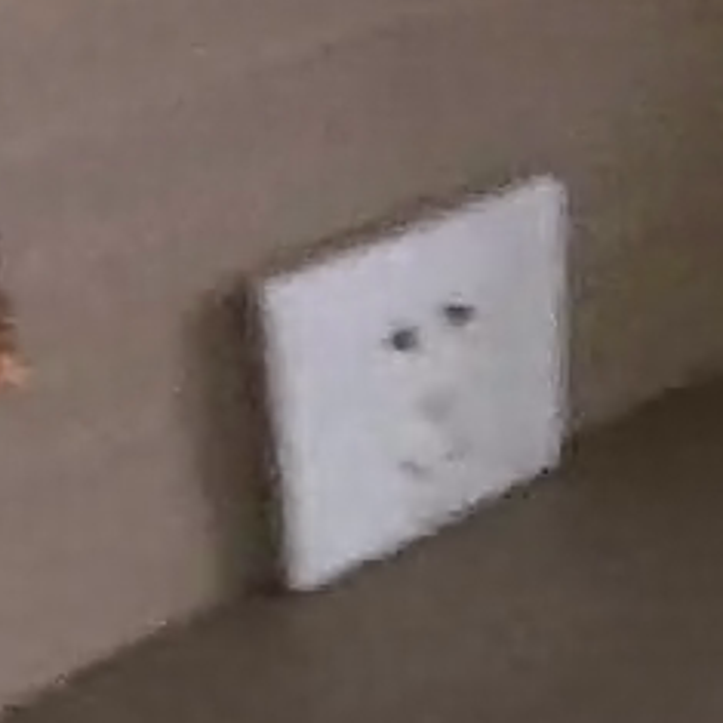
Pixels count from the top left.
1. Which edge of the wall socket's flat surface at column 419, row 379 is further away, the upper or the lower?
Lower
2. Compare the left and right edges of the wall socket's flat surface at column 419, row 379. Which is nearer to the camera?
Left
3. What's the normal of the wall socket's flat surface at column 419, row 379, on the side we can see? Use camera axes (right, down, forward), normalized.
x=0.59, y=0.38, z=-0.71
